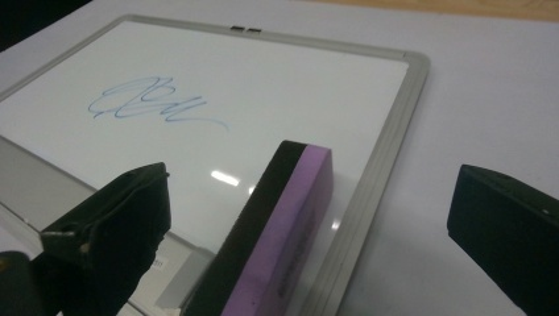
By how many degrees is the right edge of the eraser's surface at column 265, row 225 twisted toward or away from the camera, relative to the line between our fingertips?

7 deg toward the camera

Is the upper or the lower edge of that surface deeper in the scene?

the upper edge

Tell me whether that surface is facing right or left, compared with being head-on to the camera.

left

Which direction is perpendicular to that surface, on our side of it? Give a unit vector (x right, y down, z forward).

[-0.11, -0.63, -0.77]

